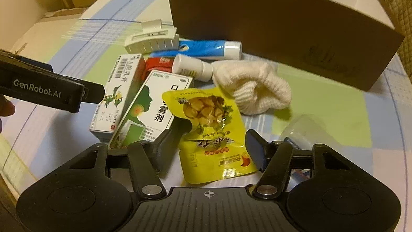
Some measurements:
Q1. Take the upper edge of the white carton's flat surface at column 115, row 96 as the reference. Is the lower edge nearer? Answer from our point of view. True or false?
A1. true

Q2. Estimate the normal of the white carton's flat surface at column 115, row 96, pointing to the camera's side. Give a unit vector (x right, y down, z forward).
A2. [-0.05, -0.51, -0.86]

